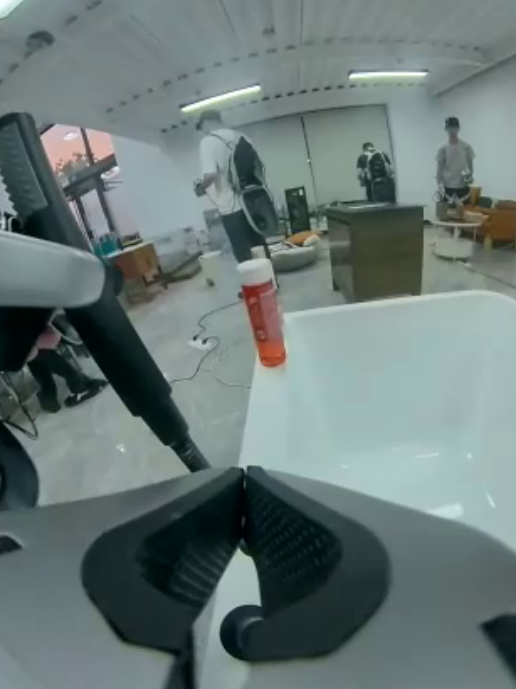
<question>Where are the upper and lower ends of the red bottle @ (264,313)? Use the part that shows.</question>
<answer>(254,259) and (274,366)</answer>
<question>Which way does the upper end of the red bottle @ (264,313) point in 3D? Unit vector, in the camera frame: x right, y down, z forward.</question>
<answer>x=-0.19, y=-0.86, z=-0.47</answer>
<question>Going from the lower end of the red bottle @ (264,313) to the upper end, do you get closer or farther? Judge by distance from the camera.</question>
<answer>closer</answer>
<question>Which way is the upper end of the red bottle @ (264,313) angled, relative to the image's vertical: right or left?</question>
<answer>left</answer>
